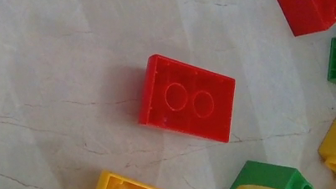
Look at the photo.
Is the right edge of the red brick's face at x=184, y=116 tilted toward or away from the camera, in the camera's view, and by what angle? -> 39 degrees away from the camera.
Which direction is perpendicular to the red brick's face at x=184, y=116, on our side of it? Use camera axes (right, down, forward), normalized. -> x=0.59, y=-0.11, z=-0.80
